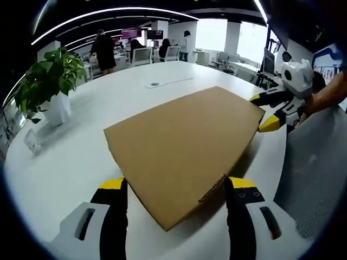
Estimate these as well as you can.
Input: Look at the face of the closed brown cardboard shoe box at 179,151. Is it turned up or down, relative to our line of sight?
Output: up
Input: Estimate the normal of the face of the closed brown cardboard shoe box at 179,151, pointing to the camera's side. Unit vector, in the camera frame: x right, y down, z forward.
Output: [0.03, -0.73, -0.69]
